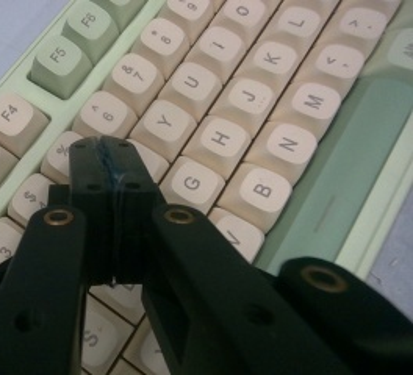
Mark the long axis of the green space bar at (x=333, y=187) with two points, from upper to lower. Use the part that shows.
(x=394, y=80) and (x=282, y=278)
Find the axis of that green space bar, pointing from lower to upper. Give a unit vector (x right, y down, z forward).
x=0.49, y=-0.78, z=0.40
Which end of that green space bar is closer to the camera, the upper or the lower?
lower
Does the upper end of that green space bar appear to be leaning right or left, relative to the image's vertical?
right
